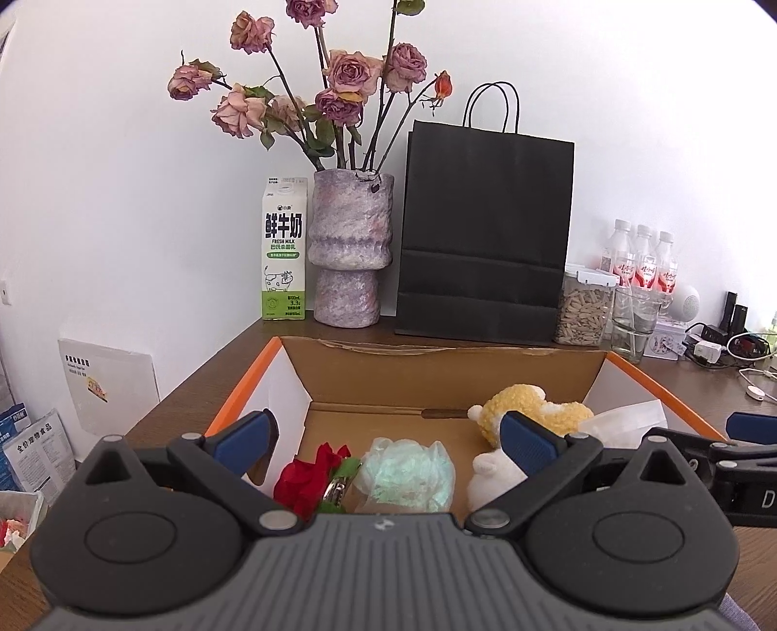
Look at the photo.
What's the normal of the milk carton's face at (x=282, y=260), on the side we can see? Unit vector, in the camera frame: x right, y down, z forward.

(0.18, 0.27, -0.95)

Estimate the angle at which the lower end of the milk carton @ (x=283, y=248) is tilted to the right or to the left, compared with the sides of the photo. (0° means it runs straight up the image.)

left by 1 degree

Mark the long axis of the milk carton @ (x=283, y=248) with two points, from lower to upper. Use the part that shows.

(x=283, y=319) and (x=285, y=176)

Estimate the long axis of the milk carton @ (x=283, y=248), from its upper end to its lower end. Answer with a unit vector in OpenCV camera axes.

(-0.06, 0.96, 0.26)

